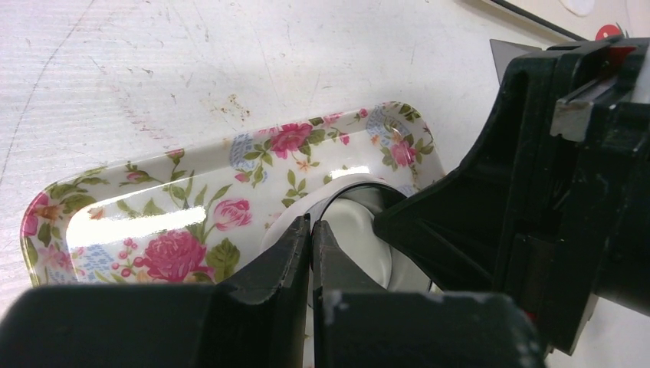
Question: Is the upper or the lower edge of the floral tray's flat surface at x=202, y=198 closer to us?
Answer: The lower edge

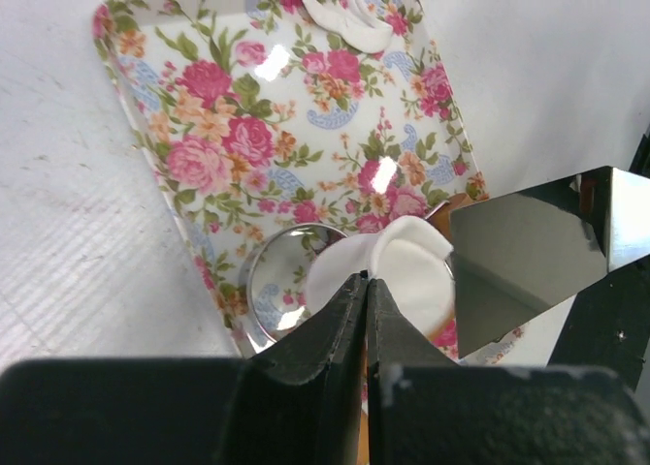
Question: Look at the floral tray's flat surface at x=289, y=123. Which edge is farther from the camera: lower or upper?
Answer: The upper edge

